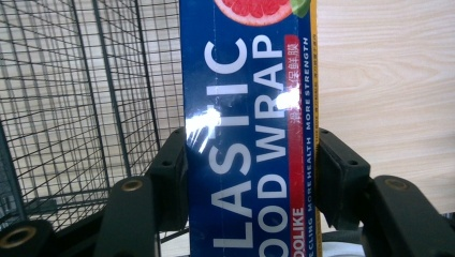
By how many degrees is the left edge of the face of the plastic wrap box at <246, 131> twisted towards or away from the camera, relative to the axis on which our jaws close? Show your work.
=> Normal (right, down, forward): [-0.05, 0.06, -1.00]
Line between the fingertips: [1.00, 0.00, 0.00]
Result: away from the camera by 3 deg
